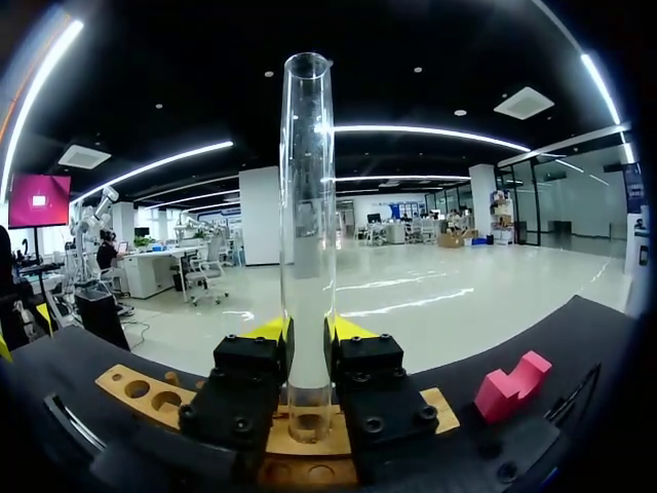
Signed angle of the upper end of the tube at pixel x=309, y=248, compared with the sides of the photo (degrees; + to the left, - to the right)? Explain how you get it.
Ends: upper x=309, y=52; lower x=312, y=442
Result: 0
